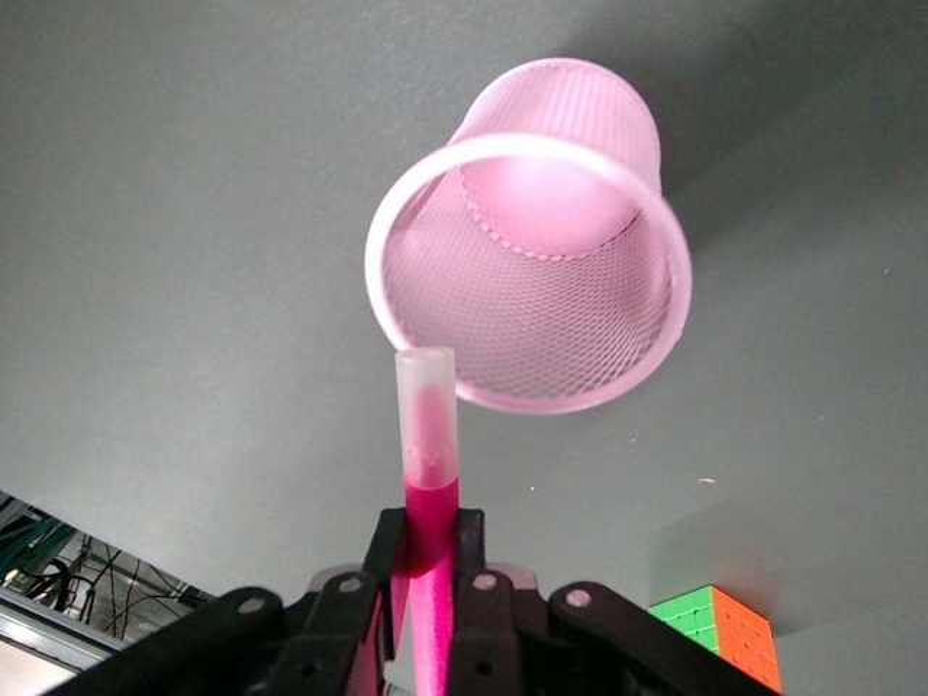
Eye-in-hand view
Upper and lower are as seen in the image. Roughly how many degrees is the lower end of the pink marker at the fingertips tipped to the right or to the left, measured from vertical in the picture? right by 1°
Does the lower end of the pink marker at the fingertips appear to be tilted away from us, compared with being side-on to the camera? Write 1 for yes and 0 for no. 1
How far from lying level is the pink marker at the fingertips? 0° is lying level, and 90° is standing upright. 28°
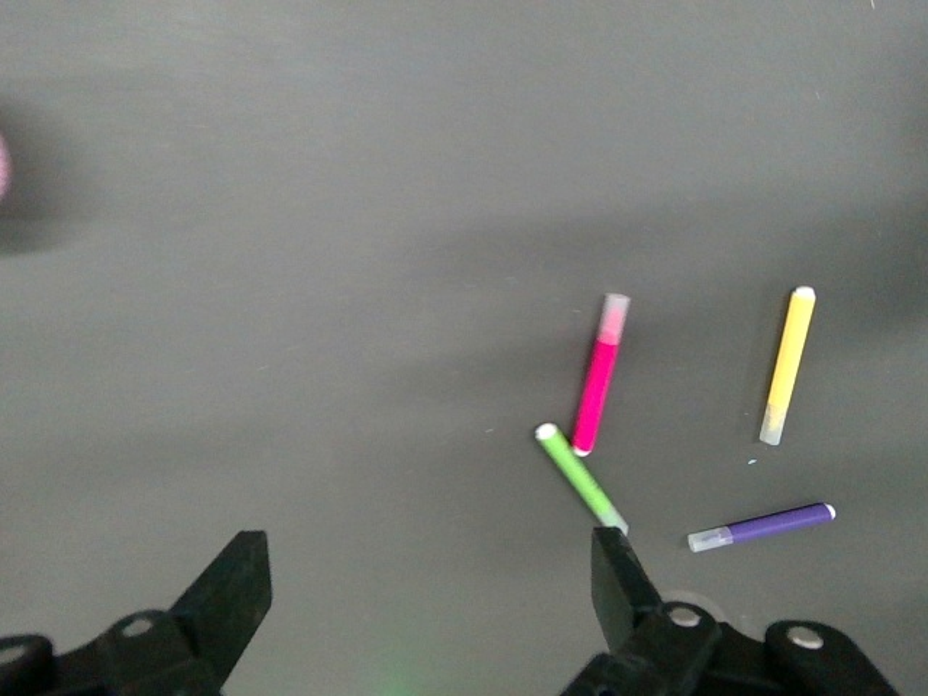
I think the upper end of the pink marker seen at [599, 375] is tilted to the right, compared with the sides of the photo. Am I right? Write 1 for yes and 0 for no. 1
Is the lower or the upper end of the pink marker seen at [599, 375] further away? lower
